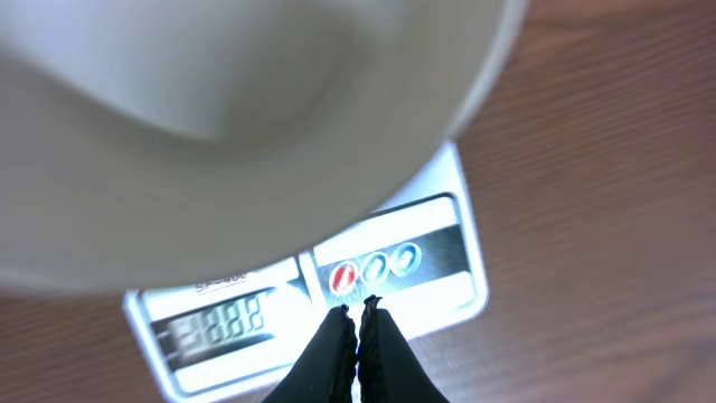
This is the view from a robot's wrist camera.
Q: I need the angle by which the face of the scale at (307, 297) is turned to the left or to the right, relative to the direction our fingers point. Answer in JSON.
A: {"direction": "right", "degrees": 8}
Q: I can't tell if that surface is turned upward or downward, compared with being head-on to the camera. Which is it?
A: Down.
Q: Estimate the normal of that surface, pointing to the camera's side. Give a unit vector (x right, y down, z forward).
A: (0.12, 0.16, -0.98)
